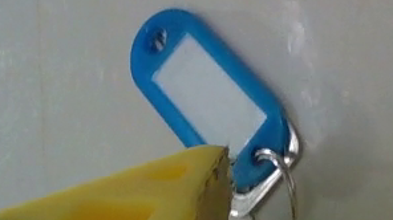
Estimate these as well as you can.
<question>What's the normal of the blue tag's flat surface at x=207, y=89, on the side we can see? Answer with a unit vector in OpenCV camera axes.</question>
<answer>(-0.61, -0.04, -0.79)</answer>
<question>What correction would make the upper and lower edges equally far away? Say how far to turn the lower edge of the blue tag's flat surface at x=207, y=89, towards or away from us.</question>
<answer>Turn it 5 degrees away from us.</answer>
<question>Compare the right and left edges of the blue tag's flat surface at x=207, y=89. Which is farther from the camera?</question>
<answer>Left.</answer>
